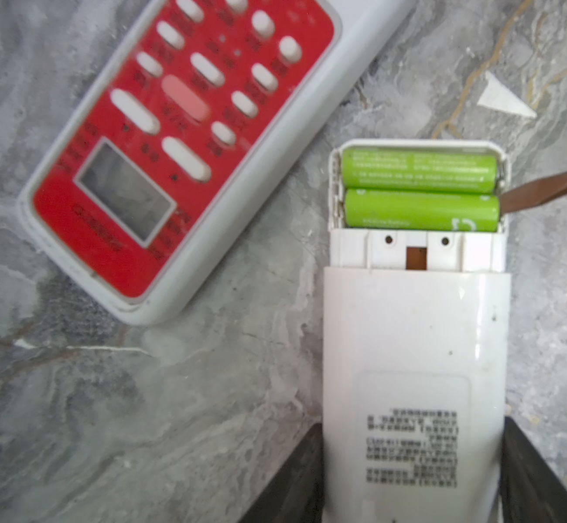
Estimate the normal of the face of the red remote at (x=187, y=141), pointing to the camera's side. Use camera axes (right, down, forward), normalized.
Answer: (-0.43, 0.04, -0.90)
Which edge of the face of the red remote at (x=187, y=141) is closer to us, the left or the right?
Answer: Right
